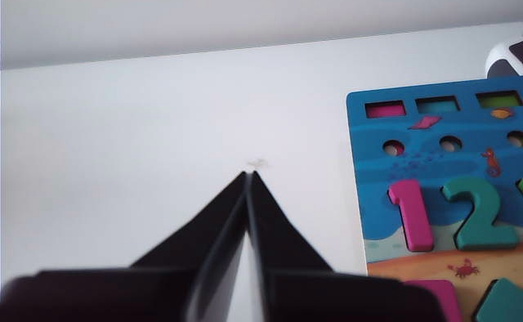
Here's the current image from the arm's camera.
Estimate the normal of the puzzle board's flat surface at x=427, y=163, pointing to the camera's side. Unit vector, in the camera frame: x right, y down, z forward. (-0.21, -0.56, -0.80)
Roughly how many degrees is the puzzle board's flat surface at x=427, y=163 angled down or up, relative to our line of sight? 34 degrees up
